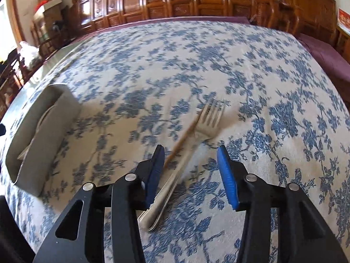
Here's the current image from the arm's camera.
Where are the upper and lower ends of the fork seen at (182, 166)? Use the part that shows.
(220, 101) and (142, 229)
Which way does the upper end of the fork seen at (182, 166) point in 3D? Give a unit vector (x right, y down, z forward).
[0.52, -0.74, 0.42]
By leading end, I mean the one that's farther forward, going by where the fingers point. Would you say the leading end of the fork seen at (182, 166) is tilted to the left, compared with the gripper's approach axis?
no
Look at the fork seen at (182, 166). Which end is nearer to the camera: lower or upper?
lower
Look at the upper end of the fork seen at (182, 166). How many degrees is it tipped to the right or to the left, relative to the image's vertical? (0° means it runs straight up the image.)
right by 31 deg
